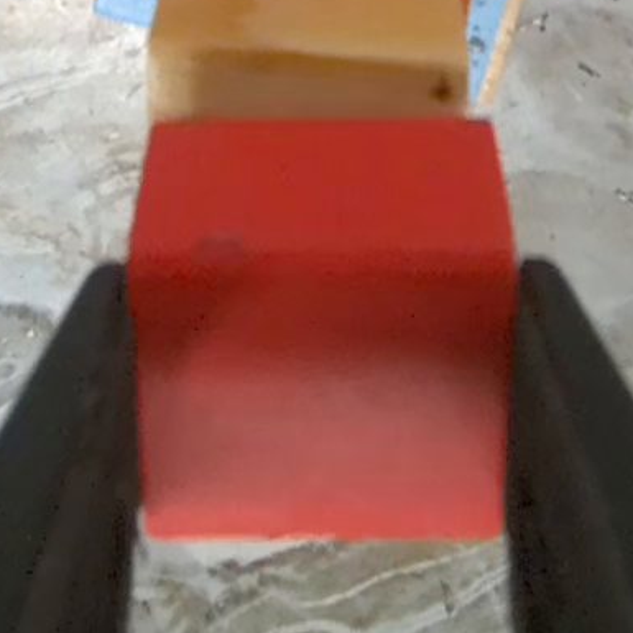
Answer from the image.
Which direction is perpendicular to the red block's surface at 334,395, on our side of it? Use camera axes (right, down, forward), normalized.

(0.00, 0.67, -0.74)

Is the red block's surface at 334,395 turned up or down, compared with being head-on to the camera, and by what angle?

down by 45°

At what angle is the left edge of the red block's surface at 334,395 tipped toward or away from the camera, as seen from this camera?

toward by 1°

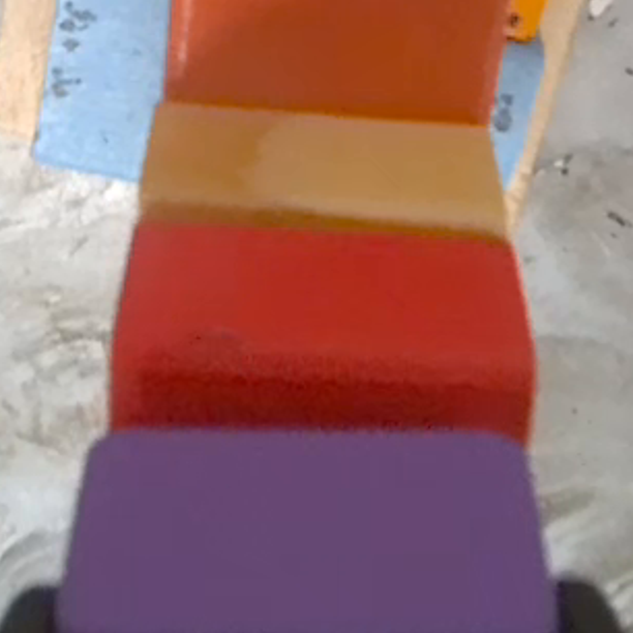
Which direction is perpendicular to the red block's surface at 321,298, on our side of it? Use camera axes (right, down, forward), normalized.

(0.07, -0.71, -0.70)

